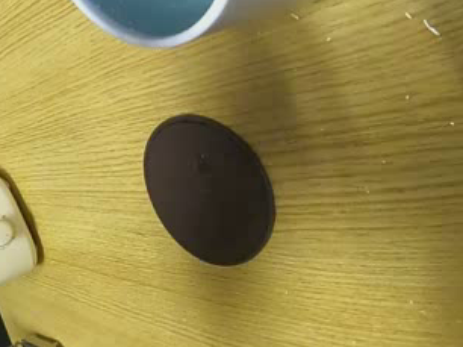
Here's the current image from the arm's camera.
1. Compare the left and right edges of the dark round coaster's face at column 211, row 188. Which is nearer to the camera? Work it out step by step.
Normal (right, down, forward): x=-0.54, y=0.38, z=-0.75
Result: The right edge
